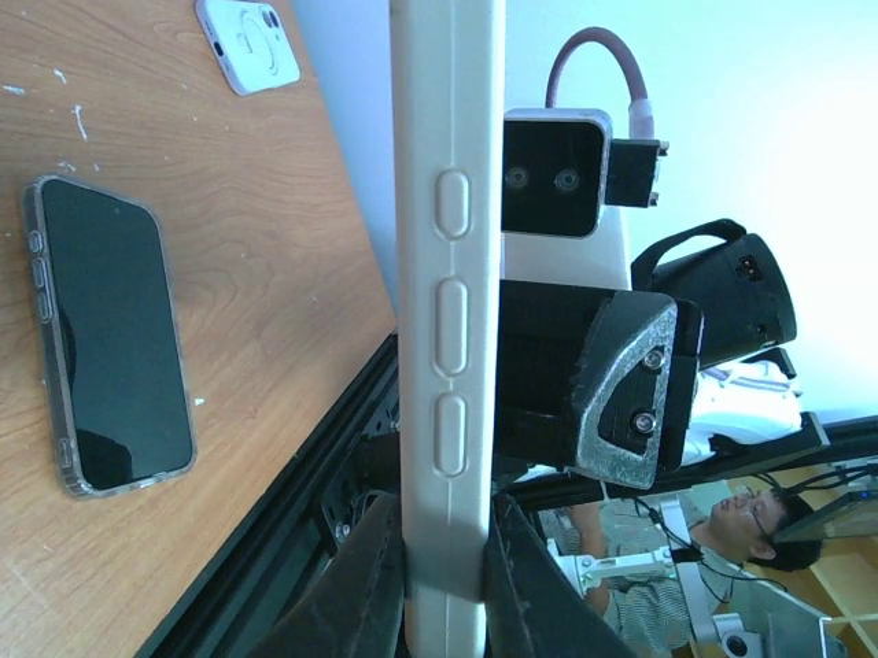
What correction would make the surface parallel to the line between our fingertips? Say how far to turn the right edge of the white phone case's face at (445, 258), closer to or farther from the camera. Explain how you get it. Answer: Normal (right, down, forward): x=-0.05, y=0.29, z=-0.96
Line between the fingertips: x=1.00, y=-0.01, z=-0.01
Result: turn it farther from the camera by 2 degrees
